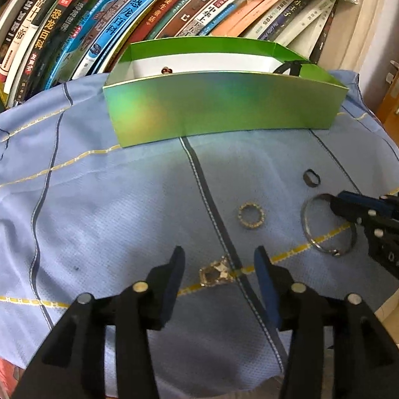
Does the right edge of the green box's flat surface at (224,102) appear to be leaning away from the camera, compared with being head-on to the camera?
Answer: yes
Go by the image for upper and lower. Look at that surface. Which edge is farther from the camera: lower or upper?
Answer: lower
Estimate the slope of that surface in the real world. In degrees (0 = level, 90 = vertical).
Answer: 90 deg
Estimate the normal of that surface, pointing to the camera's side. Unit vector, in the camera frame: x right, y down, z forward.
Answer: [0.22, 0.84, -0.51]
